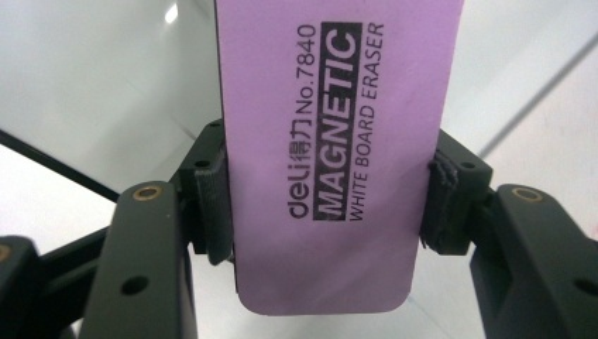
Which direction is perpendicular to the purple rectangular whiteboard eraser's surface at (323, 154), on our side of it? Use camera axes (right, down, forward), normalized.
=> x=0.01, y=0.33, z=-0.94
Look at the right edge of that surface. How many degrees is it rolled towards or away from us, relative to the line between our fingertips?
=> Away from us by 1°.
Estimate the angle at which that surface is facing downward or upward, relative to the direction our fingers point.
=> Downward by 2°.
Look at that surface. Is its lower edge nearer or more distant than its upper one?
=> More distant.
